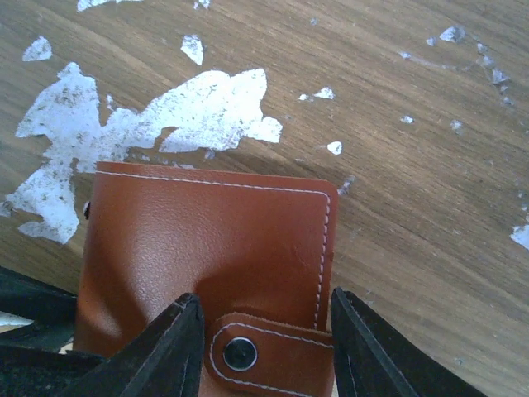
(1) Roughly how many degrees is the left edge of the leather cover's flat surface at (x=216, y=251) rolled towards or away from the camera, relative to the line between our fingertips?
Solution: 1° away from the camera
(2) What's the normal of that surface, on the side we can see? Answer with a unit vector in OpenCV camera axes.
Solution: (-0.02, 0.00, -1.00)
